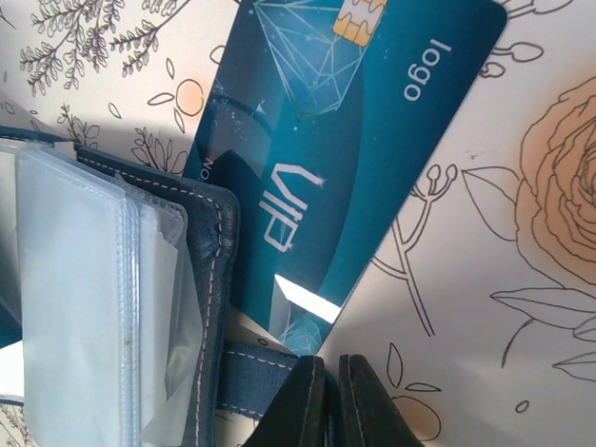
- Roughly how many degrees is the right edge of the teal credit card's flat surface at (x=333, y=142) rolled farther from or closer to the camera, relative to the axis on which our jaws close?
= Closer by 23°.
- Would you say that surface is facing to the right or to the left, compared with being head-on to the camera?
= Left.
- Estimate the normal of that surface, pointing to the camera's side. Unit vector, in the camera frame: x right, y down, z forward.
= [-0.48, 0.17, -0.86]
